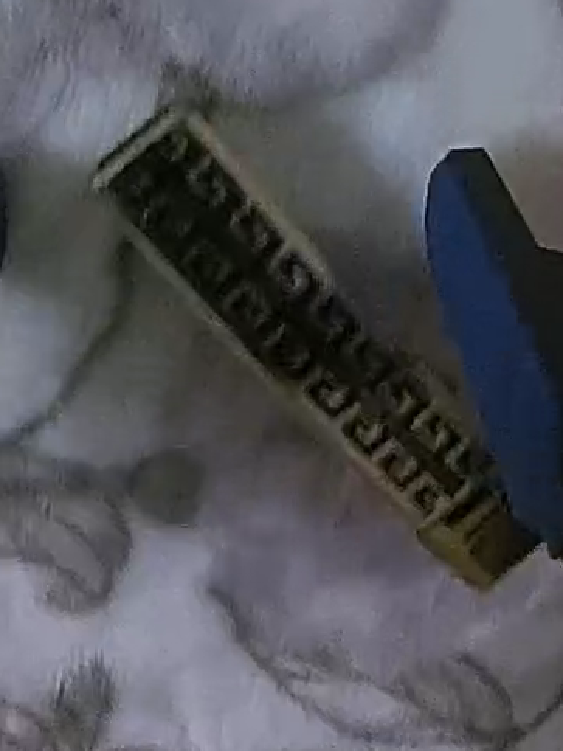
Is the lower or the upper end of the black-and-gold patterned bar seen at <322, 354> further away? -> The lower end.
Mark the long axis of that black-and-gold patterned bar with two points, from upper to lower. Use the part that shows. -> <124, 139> and <527, 556>
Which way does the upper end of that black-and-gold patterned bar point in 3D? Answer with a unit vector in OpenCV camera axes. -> x=-0.64, y=-0.68, z=-0.36
